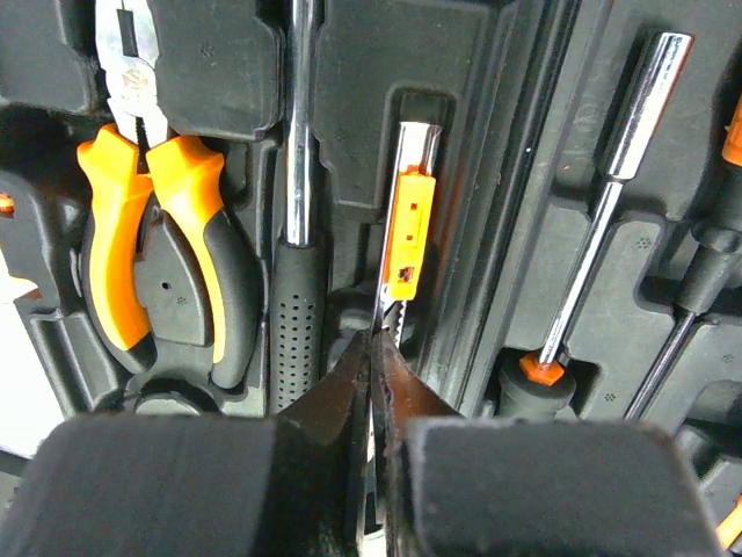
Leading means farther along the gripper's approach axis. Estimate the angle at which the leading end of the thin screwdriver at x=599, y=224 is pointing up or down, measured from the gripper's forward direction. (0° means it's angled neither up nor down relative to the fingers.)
up by 71°
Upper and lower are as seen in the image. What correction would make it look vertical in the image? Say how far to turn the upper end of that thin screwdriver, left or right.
turn it left by 21°
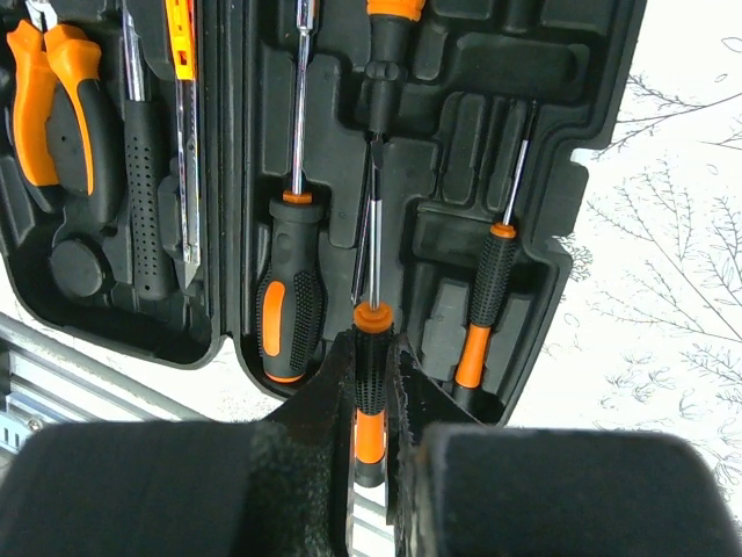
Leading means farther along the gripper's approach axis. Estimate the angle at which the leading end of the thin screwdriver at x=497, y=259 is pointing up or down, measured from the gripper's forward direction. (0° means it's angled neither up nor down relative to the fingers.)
up by 62°
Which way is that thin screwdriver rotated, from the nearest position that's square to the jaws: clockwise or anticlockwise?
clockwise
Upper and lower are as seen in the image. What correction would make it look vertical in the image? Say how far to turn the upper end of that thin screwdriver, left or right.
turn it left by 14°
